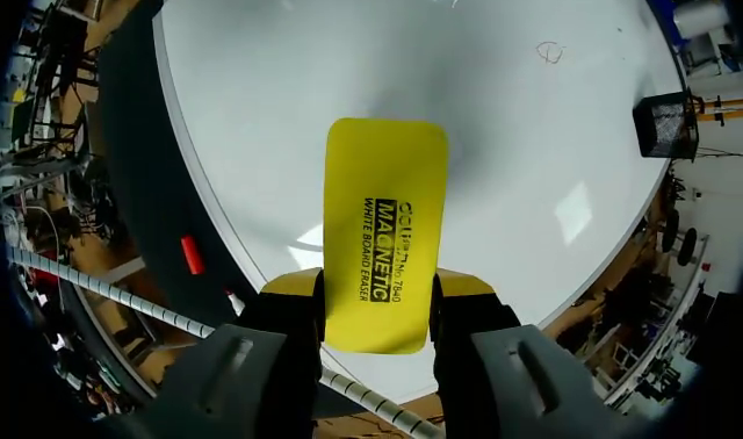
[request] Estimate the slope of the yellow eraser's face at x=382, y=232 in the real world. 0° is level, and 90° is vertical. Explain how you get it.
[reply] Normal (right, down, forward): x=-0.01, y=0.14, z=-0.99
Up: x=0.00, y=0.25, z=-0.97
Result: 6°
